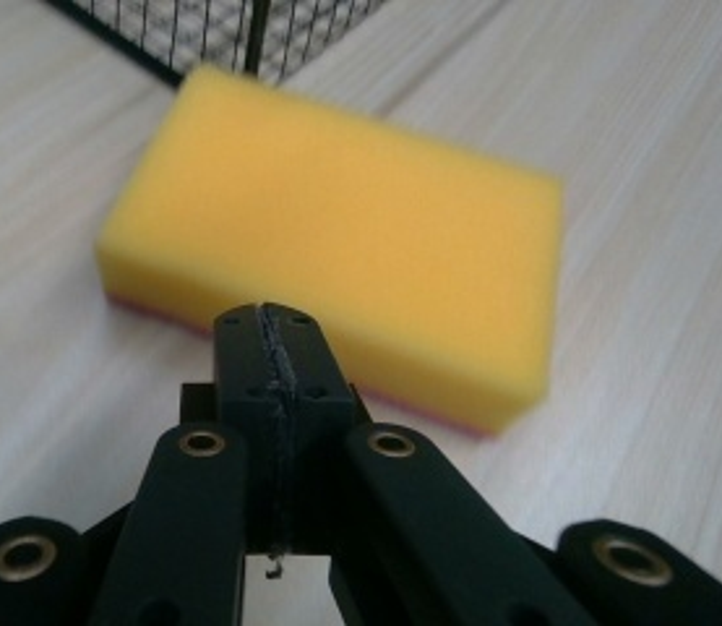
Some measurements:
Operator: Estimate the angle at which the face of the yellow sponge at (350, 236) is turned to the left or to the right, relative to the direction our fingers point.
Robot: 5 deg to the right
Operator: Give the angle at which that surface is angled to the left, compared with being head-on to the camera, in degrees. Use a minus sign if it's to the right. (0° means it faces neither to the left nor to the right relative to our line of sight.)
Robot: -18
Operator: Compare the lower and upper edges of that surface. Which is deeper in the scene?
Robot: the upper edge
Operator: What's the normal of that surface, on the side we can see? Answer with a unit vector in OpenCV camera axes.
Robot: (0.28, -0.45, -0.85)
